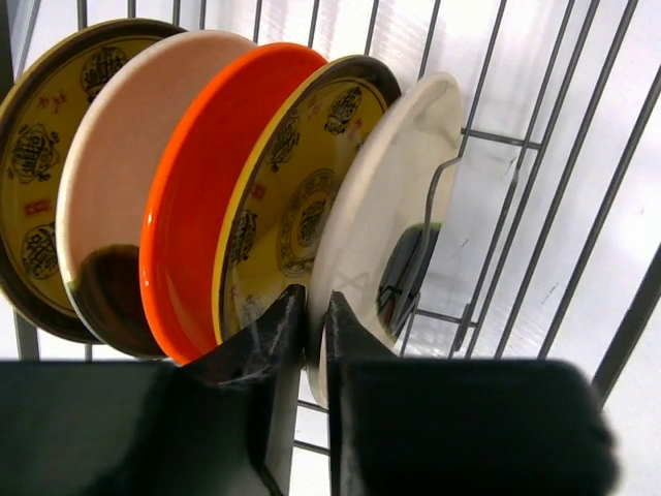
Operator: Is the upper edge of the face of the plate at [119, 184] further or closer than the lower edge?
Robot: Closer.
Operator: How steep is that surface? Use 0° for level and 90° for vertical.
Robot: 57 degrees.
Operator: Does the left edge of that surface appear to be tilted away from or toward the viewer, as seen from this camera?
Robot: Toward the viewer.
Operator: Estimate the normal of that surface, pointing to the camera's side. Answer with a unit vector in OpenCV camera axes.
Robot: (0.74, 0.25, -0.63)
